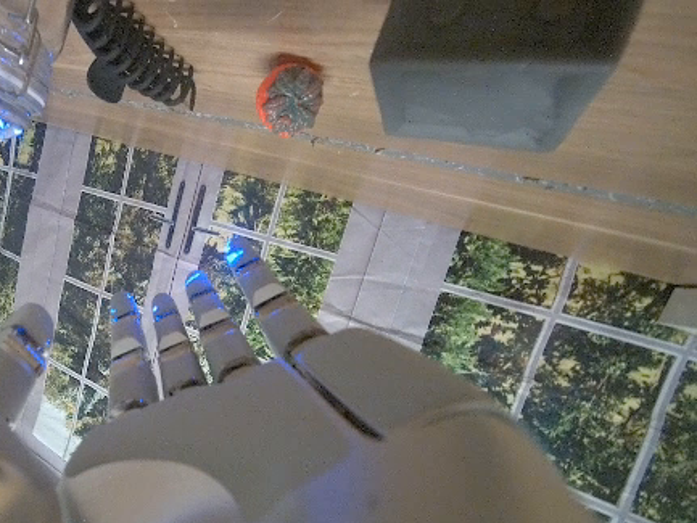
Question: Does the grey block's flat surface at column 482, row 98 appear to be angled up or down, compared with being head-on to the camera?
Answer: Down.

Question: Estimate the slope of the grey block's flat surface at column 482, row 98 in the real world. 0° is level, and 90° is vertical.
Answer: 3 deg.

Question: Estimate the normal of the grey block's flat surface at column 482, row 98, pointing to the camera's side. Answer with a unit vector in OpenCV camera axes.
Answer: x=-0.33, y=0.94, z=-0.10

